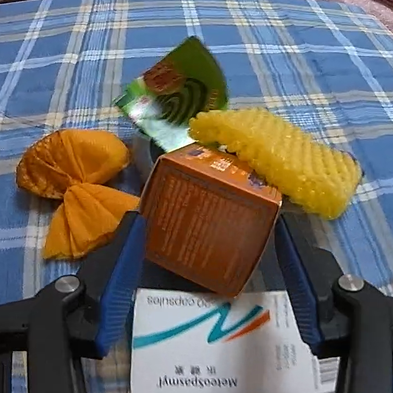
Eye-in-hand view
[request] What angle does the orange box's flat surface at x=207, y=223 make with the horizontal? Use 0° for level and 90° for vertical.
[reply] 48°
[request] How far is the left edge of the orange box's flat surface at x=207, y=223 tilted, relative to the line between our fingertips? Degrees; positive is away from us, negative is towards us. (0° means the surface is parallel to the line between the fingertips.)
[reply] 11
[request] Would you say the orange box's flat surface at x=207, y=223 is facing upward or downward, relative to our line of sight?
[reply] down
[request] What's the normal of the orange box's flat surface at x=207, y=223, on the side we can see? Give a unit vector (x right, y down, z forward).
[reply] (-0.23, 0.23, -0.94)
